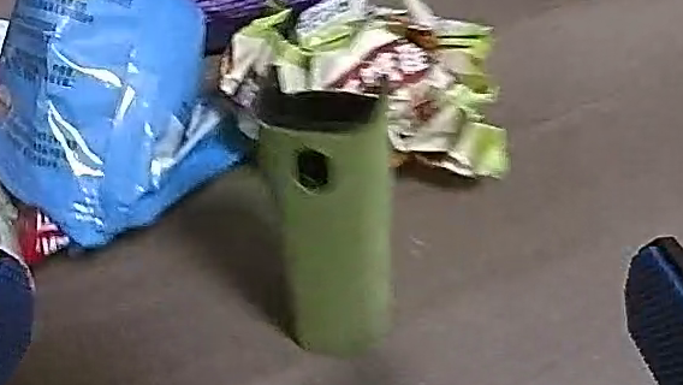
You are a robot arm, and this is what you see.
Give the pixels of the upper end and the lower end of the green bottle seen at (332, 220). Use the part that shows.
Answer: (320, 85) and (344, 355)
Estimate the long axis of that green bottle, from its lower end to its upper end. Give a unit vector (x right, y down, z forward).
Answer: x=-0.05, y=-0.66, z=-0.75
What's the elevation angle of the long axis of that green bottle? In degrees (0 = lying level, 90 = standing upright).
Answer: 89 degrees
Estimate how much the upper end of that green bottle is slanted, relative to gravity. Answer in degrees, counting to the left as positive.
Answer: 0
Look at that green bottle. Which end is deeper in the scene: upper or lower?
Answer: lower
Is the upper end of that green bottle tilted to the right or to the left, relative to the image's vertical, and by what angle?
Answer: left by 5 degrees
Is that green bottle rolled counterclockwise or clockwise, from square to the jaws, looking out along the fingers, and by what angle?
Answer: CCW by 4 degrees
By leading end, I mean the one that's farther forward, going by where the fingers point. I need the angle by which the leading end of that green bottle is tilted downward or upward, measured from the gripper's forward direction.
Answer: down by 67 degrees
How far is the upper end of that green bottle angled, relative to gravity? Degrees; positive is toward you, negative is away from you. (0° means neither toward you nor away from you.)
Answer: -1
